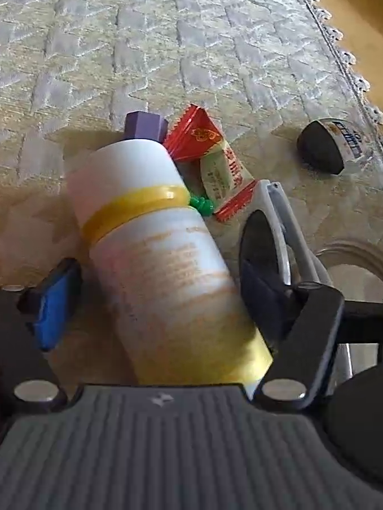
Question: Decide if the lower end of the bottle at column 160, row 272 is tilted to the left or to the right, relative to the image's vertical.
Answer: Right

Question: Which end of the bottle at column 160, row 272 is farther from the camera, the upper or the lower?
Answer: Upper

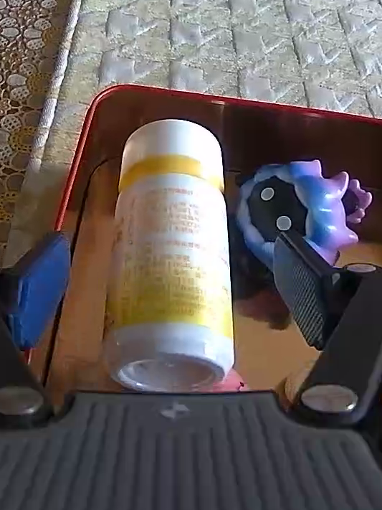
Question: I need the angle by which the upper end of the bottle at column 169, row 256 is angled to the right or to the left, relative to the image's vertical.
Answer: 1 degree left

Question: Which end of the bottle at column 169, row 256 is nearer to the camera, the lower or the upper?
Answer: Lower

